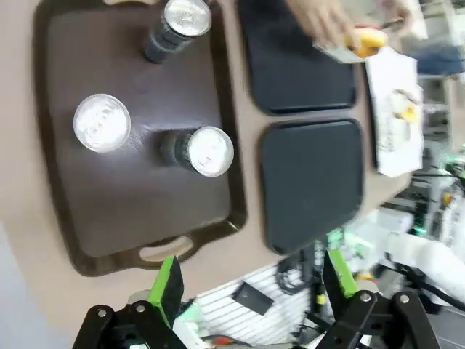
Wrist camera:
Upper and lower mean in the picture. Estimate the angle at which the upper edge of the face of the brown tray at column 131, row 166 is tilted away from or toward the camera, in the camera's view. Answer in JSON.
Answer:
{"direction": "toward", "degrees": 5}
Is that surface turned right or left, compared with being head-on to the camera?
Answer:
Right.
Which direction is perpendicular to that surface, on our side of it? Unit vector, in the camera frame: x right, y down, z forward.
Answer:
(0.52, 0.12, -0.84)
